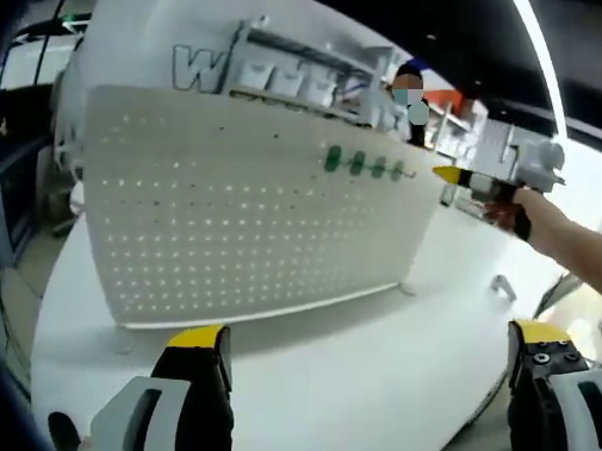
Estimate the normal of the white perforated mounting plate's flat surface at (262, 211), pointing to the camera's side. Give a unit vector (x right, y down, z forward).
(0.42, 0.45, -0.78)
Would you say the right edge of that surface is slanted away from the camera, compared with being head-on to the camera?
Yes.
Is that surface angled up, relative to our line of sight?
No.
